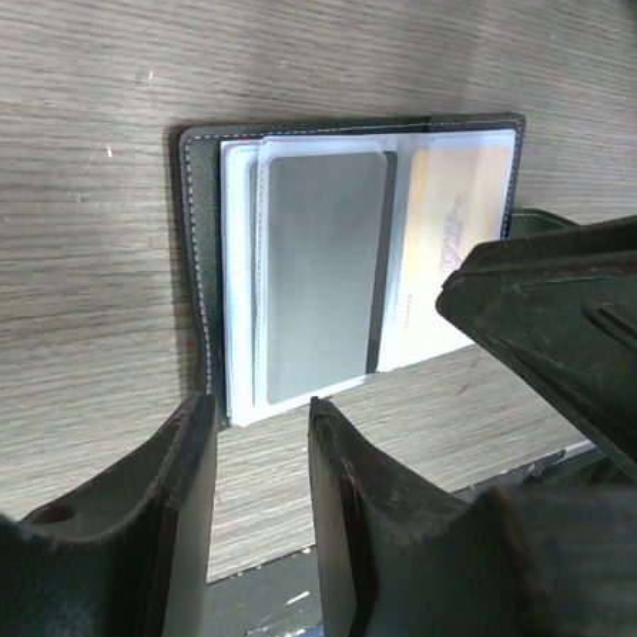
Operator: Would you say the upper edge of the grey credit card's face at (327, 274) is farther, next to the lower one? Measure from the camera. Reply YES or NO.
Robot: NO
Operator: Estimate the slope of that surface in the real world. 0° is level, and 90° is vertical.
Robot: 1 degree
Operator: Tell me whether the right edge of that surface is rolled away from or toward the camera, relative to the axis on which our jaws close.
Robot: away from the camera
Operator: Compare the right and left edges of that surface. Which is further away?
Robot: the right edge
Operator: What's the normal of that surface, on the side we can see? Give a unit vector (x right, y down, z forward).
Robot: [0.60, 0.31, -0.74]
